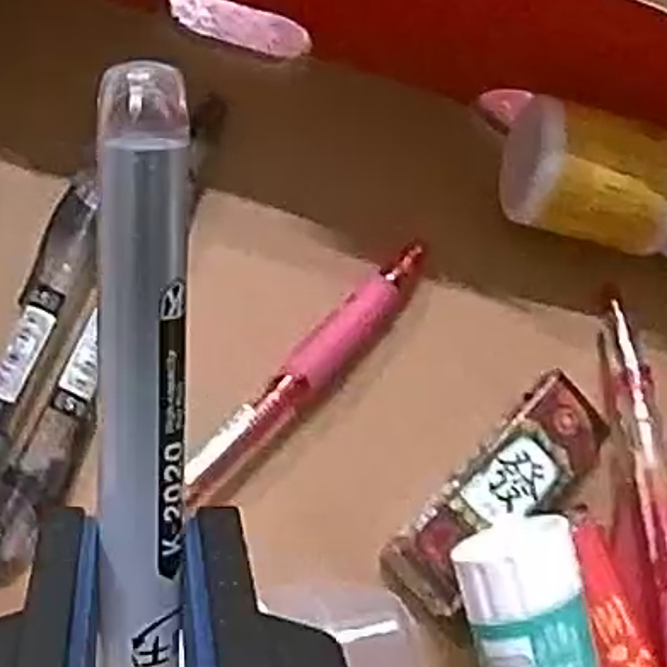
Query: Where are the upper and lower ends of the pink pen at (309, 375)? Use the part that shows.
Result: (428, 250) and (188, 497)
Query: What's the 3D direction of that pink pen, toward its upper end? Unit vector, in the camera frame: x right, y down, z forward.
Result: (0.67, -0.69, 0.29)
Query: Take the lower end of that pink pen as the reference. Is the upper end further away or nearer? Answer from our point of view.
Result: Further away
